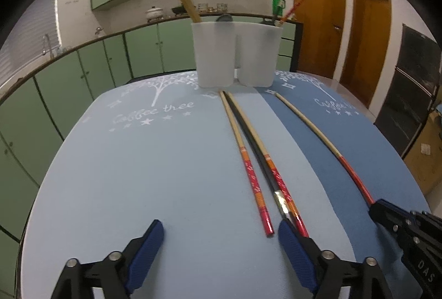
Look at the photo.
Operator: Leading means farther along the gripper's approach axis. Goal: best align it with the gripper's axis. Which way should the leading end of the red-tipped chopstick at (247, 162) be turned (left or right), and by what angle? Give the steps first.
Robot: Ends: upper (220, 91); lower (270, 235)
Axis, lower to upper (right, down, forward): x=-0.15, y=-0.68, z=0.72
Fingers: x=-0.01, y=-0.12, z=0.99
Result: turn it right by 11 degrees
